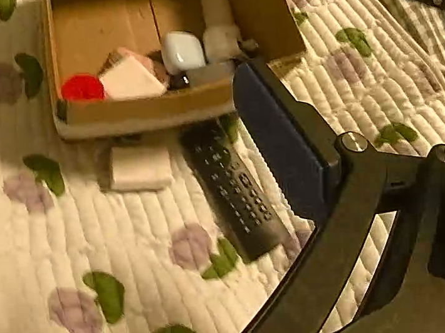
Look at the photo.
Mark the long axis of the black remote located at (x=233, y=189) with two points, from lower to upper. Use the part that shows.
(x=269, y=252) and (x=195, y=124)
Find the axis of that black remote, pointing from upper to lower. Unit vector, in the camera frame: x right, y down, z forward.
x=0.50, y=0.85, z=-0.18
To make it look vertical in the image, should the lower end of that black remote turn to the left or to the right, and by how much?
Turn it to the left by 30 degrees
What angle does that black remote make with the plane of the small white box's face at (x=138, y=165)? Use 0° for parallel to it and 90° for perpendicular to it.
1 degree
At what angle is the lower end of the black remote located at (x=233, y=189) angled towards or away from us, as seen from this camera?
Towards us by 7 degrees
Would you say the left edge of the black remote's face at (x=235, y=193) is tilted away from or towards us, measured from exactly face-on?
Towards us
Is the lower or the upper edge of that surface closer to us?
The lower edge
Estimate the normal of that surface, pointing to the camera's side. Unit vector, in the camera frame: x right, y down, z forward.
x=0.22, y=-0.34, z=-0.92
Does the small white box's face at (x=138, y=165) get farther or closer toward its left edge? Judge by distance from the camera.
Closer
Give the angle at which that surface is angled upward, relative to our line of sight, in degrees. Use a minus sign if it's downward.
24
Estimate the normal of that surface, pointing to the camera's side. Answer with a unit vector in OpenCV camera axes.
x=0.33, y=-0.41, z=-0.85
